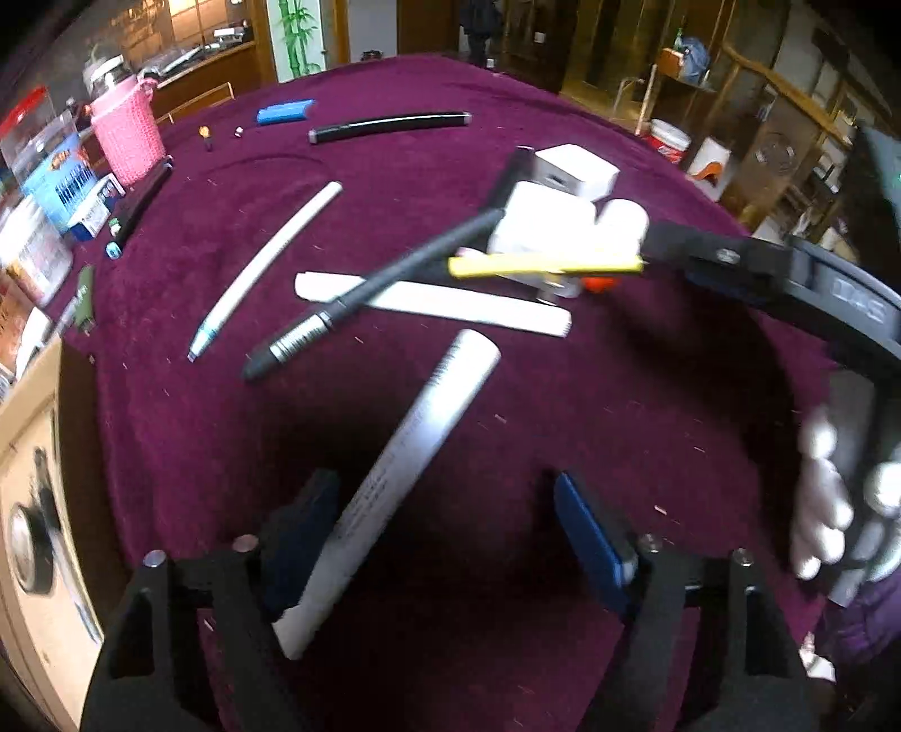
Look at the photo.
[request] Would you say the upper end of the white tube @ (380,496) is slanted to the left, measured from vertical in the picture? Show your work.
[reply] Ends: upper (483,335); lower (280,652)
Result: no
